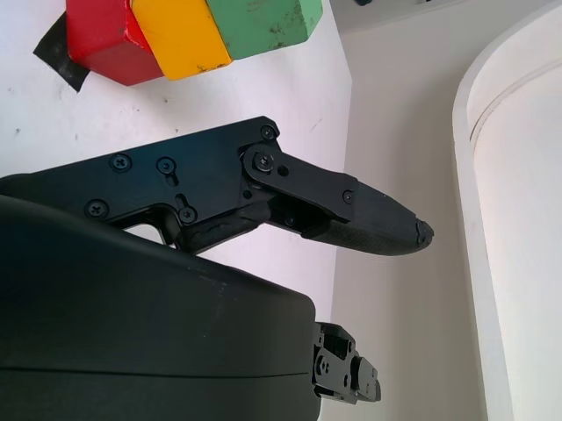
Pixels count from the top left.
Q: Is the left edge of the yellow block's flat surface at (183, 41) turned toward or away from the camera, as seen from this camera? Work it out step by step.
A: Normal (right, down, forward): x=-0.25, y=0.64, z=-0.73
Result: Away
